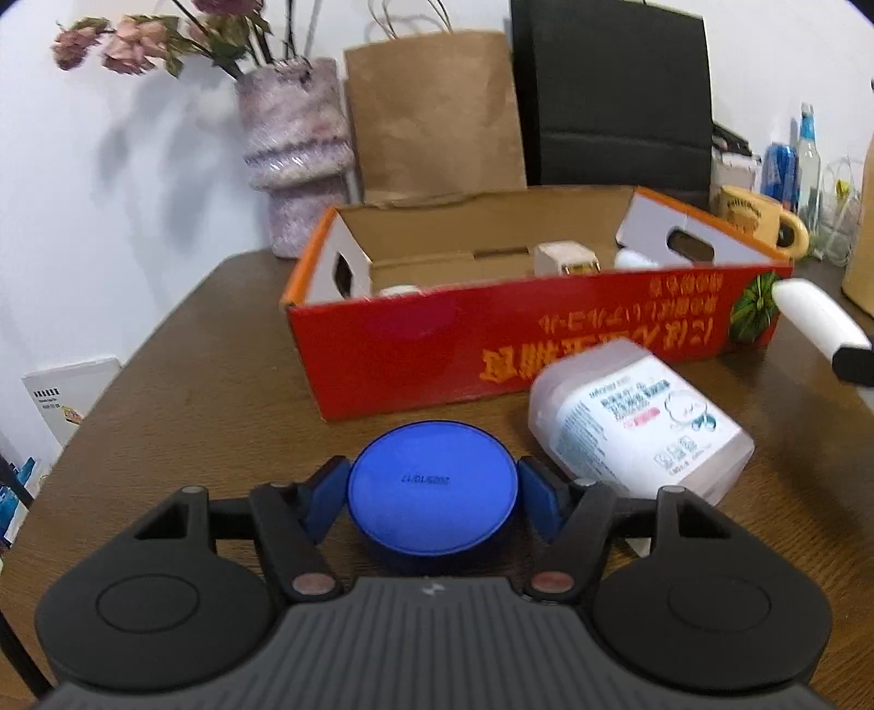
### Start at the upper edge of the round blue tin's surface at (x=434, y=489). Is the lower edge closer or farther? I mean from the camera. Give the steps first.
Normal (right, down, forward): (-0.08, -0.82, -0.57)
Result: Closer.

